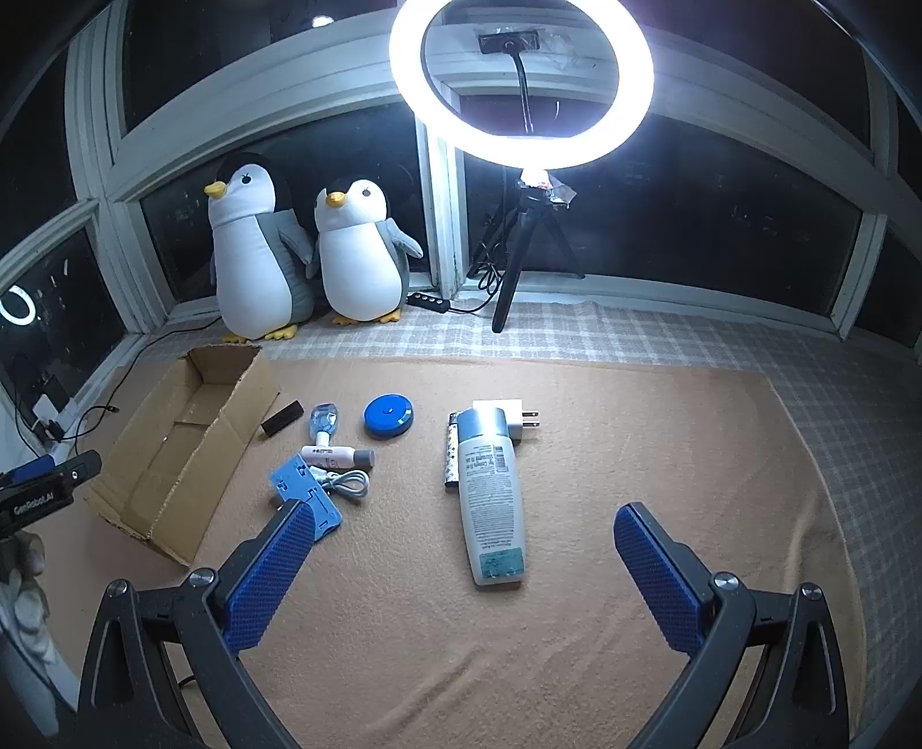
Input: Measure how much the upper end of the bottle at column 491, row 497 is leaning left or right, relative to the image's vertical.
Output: 6° left
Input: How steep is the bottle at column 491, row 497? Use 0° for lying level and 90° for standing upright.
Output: 14°
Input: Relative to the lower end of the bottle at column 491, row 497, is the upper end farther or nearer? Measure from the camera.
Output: farther
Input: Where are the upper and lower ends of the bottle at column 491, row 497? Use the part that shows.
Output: column 481, row 406 and column 501, row 586
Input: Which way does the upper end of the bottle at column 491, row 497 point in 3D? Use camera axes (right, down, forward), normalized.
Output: (-0.08, -0.82, 0.57)
